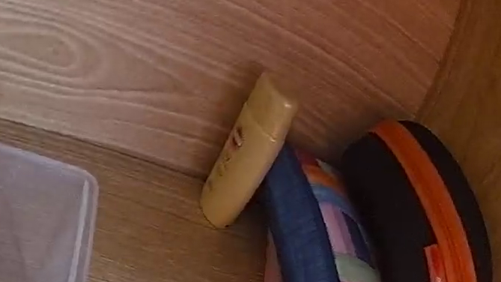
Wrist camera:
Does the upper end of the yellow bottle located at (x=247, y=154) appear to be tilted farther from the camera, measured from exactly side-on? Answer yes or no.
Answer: no
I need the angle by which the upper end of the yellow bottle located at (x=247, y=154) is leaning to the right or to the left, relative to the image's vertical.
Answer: to the right by 27°
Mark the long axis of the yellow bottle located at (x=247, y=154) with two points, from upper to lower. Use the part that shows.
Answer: (x=281, y=84) and (x=209, y=222)
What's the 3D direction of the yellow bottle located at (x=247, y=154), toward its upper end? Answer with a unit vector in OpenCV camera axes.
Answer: [0.47, -0.80, -0.37]
